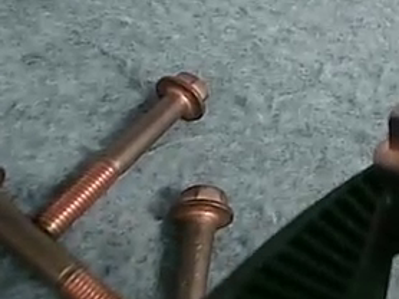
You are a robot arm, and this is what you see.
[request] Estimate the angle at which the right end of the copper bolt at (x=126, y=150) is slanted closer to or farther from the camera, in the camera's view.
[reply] 28° farther
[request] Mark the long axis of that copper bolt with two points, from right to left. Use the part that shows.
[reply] (x=201, y=79) and (x=43, y=229)
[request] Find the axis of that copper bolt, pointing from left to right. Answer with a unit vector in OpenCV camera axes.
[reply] (0.56, -0.65, 0.51)
